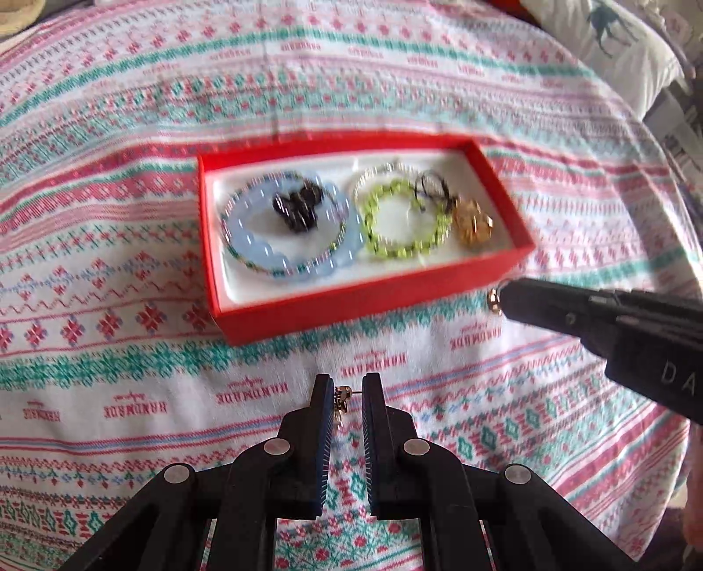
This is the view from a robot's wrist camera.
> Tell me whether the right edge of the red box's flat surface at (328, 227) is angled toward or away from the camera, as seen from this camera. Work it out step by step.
Normal (right, down, forward): (0.26, -0.33, -0.91)
Result: away
